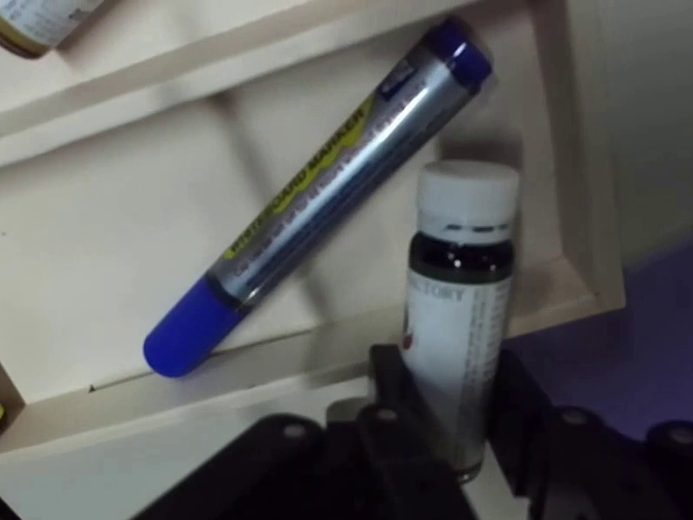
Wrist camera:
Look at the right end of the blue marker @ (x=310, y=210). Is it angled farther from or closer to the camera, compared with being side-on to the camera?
Closer.
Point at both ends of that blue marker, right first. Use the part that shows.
(x=479, y=43) and (x=151, y=366)
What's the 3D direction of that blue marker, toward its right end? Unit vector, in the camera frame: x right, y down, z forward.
x=0.71, y=-0.64, z=-0.30
